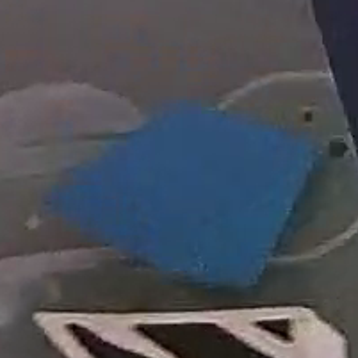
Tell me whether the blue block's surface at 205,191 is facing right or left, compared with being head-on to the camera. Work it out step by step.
Normal (right, down, forward): (0.22, -0.59, -0.78)
Result: right
